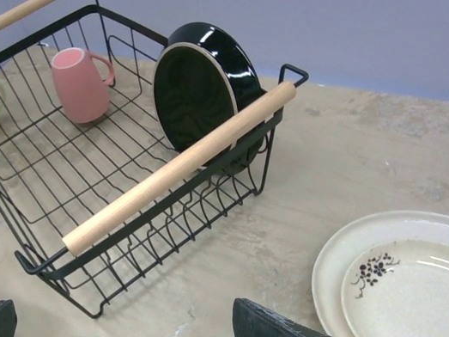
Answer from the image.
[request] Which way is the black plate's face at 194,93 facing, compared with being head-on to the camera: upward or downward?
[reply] down
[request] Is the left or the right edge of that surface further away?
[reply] left
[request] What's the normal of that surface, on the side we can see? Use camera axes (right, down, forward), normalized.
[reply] [-0.71, 0.38, -0.59]
